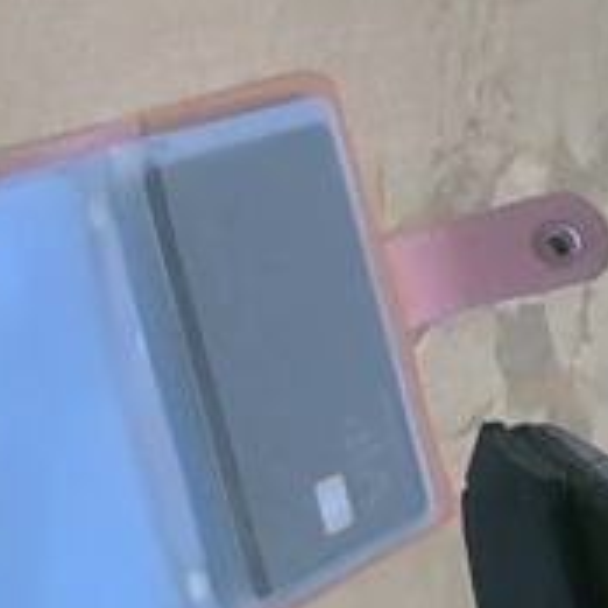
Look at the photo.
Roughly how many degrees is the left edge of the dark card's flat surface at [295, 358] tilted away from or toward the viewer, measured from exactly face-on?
45 degrees toward.
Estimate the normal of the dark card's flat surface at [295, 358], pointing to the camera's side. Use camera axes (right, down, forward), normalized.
[0.71, -0.10, -0.70]
